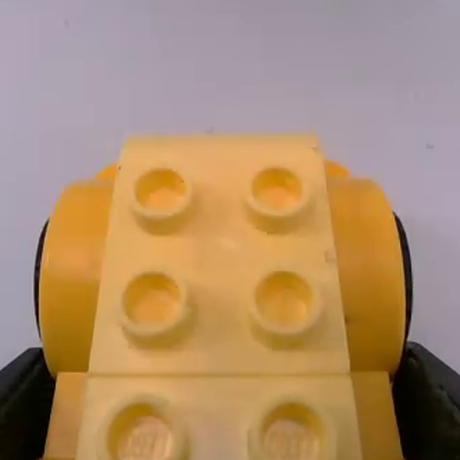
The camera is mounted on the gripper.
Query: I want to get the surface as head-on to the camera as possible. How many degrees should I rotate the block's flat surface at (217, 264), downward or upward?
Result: Turn it 25° downward
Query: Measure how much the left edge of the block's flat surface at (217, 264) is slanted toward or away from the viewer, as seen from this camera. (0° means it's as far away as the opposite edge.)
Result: 2° away from the viewer
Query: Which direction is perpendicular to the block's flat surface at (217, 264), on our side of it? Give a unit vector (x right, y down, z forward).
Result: (-0.01, -0.48, -0.88)
